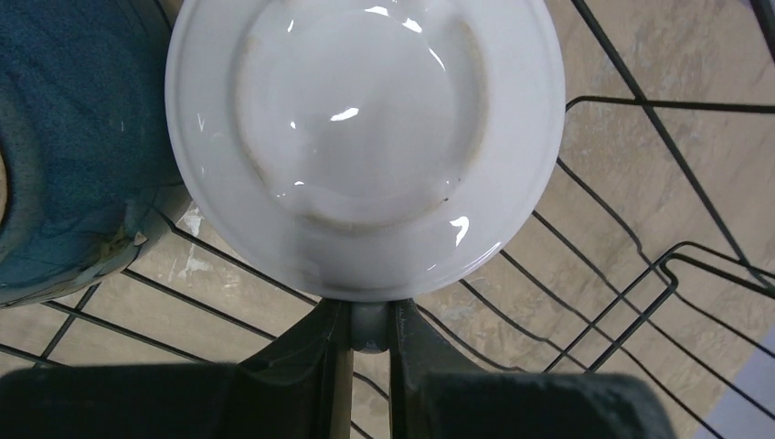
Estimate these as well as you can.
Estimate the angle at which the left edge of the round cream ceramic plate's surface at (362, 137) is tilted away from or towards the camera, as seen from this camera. Towards by 1 degree
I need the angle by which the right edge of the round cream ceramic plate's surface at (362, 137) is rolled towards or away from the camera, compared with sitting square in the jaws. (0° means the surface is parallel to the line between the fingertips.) Away by 5 degrees
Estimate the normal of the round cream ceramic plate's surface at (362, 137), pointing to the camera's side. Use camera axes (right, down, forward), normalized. (0.09, 0.20, -0.98)
